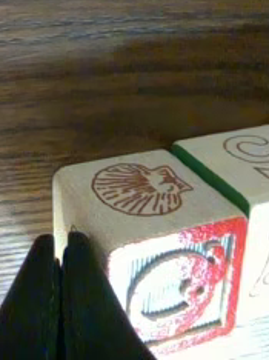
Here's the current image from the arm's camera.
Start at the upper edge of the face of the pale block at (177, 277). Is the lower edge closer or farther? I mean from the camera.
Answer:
farther
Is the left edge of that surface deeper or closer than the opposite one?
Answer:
closer
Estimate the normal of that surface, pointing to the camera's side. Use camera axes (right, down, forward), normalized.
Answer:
[0.44, 0.45, -0.77]
